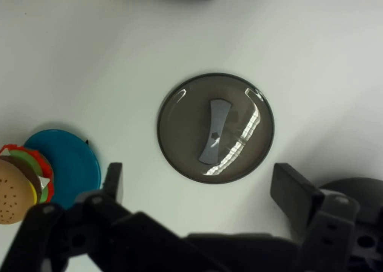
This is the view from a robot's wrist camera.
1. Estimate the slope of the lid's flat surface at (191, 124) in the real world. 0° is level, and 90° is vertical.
1°.
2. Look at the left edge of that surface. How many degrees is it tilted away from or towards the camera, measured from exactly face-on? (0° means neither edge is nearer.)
2° towards.
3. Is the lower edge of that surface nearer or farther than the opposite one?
Farther.
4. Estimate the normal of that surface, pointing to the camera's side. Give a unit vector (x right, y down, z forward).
[0.03, 0.26, -0.96]
